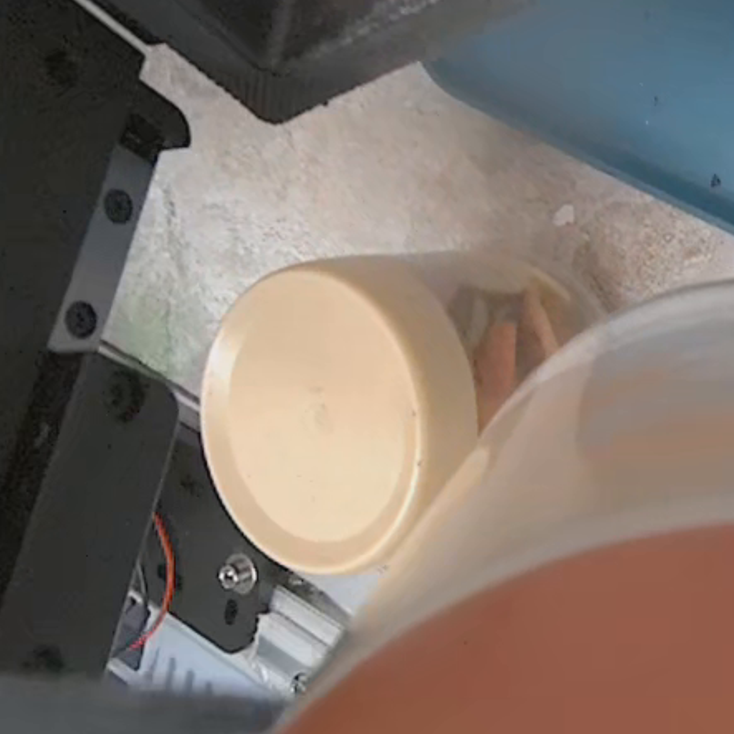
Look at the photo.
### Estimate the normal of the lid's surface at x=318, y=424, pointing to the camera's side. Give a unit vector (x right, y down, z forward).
(-0.65, 0.14, -0.74)

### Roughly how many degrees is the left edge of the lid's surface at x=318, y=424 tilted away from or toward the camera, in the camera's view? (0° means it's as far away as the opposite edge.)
44 degrees away.

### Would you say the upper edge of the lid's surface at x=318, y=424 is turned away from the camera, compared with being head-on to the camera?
No.

